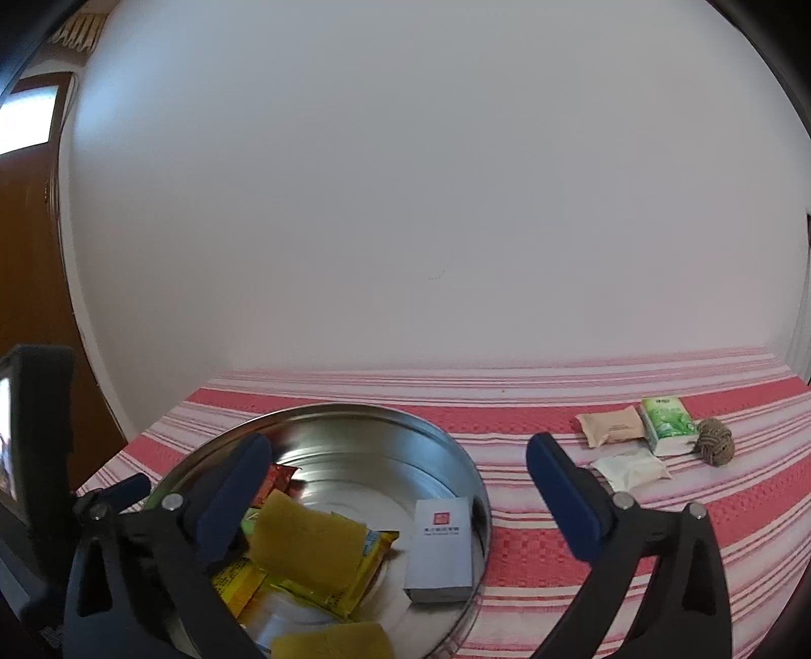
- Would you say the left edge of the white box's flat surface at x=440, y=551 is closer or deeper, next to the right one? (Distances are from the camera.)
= deeper
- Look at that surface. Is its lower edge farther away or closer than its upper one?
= closer
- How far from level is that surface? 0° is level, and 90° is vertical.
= 4 deg
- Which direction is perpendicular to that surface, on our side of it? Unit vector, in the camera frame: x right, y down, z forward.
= [-0.22, -0.92, -0.32]
